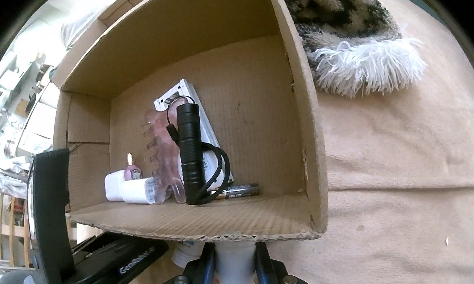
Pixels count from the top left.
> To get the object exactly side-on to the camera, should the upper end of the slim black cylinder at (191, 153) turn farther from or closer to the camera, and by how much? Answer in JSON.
{"turn": "closer", "degrees": 4}
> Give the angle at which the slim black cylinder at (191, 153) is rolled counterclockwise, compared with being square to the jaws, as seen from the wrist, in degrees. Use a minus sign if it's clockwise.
4
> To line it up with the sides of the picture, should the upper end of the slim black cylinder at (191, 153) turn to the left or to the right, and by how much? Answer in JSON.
{"turn": "right", "degrees": 4}
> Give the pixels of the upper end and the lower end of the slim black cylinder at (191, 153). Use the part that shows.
(189, 103) and (195, 204)
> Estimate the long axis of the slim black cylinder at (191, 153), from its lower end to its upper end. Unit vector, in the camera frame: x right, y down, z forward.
(-0.06, -0.99, 0.11)
